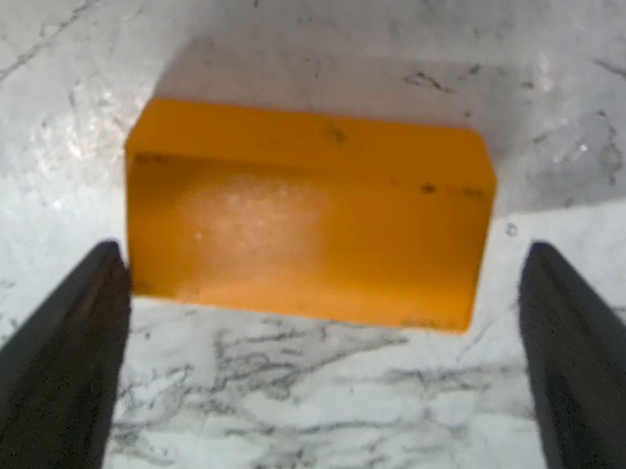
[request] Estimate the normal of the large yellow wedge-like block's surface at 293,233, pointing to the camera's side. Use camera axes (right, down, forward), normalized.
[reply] x=-0.08, y=0.61, z=-0.79
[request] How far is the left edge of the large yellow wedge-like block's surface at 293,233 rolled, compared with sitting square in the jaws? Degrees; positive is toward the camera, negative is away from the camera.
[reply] -4
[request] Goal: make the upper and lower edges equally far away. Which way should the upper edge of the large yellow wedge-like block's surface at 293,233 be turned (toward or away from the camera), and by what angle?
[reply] Turn it 38° away from the camera
